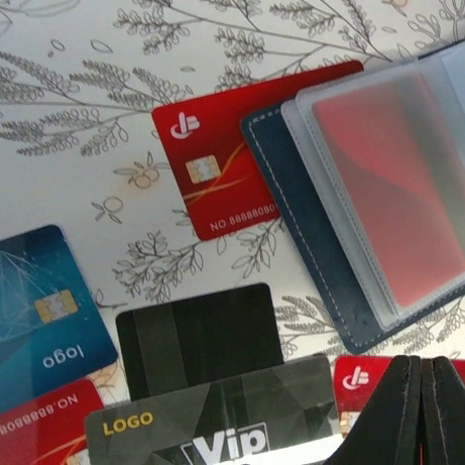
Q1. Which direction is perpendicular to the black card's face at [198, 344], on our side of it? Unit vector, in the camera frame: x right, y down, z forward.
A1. x=-0.08, y=-0.03, z=-1.00

